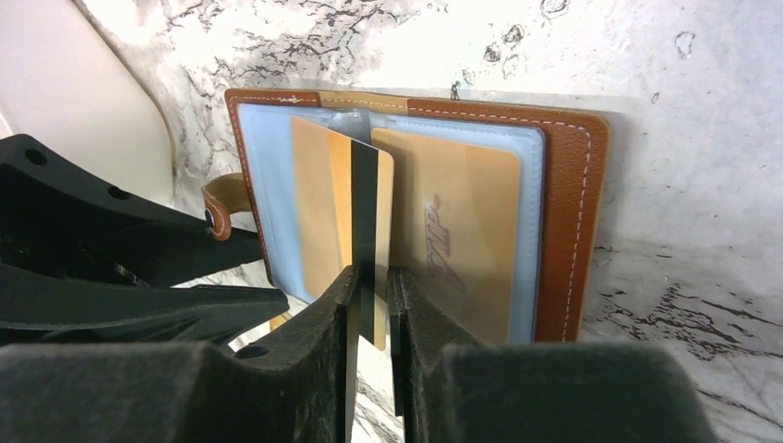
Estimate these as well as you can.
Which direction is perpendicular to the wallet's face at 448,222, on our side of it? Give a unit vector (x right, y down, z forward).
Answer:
x=-0.61, y=0.35, z=-0.71
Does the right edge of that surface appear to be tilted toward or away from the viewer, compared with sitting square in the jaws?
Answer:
toward
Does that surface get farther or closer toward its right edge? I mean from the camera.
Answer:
closer
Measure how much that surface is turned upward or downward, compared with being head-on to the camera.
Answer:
24° down
